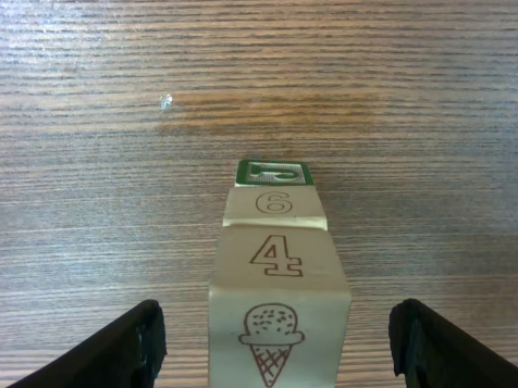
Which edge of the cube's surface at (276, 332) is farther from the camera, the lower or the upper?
Lower.
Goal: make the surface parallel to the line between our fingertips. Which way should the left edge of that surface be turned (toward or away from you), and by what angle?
Turn it away from me by 3 degrees.
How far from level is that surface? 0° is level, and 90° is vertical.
2 degrees.
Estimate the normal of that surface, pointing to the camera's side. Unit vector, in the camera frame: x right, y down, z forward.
x=-0.02, y=0.35, z=-0.94
